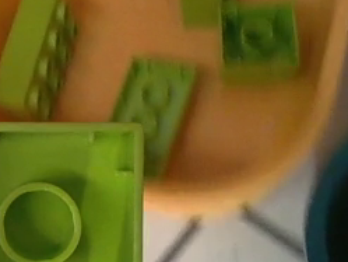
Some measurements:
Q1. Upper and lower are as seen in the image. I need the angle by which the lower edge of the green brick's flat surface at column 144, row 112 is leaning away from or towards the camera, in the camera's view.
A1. 25 degrees towards the camera

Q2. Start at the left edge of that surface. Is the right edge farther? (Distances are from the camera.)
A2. no

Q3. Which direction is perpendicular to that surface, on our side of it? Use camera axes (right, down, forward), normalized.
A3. (-0.25, -0.37, -0.89)

